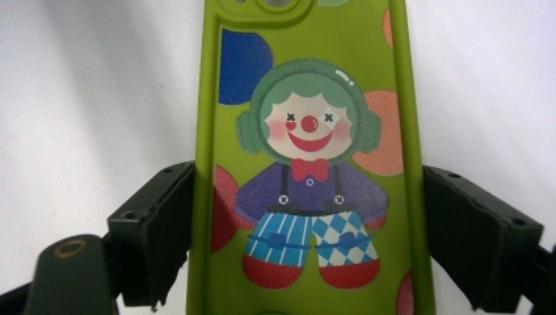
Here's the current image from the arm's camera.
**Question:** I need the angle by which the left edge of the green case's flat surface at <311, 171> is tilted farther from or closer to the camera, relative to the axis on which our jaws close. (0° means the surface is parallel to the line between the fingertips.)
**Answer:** 1° farther from the camera

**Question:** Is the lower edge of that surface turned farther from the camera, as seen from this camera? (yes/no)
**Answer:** no

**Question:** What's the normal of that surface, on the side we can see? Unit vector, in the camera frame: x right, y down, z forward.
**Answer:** x=-0.01, y=-0.22, z=-0.98

